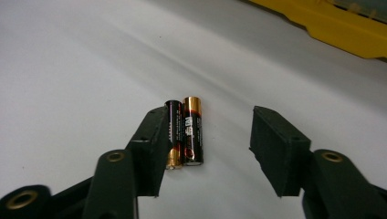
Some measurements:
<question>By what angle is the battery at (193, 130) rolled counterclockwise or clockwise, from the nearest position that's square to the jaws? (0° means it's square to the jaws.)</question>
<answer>1° CCW</answer>
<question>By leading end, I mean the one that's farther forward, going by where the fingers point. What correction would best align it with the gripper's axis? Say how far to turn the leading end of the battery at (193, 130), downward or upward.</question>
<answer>Turn it 47° down</answer>
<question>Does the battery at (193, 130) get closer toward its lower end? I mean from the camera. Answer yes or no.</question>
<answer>Yes</answer>
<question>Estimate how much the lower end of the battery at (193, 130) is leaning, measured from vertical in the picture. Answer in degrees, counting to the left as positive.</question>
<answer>-1</answer>
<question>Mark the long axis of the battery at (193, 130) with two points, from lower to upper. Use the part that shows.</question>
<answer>(193, 165) and (192, 97)</answer>
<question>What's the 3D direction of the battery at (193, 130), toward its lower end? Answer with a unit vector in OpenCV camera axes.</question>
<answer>(0.01, 0.90, -0.43)</answer>
